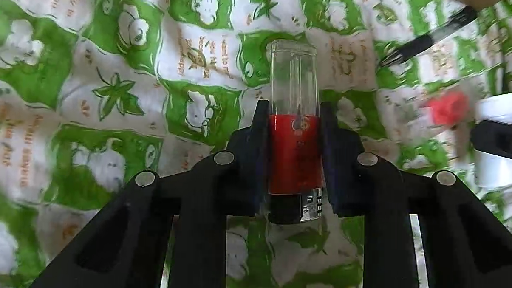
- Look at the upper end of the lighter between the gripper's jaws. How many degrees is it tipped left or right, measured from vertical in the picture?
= 0°
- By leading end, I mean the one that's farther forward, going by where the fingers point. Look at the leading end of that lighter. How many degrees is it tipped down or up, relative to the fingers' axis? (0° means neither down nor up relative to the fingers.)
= 49° up
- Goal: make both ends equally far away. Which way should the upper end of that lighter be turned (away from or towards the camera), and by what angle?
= turn it 6° towards the camera
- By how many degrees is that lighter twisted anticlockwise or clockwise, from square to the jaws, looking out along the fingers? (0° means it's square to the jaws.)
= 0°
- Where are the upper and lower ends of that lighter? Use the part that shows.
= (x=294, y=40) and (x=294, y=223)
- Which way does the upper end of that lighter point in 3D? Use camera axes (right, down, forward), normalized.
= x=0.03, y=-1.00, z=0.04
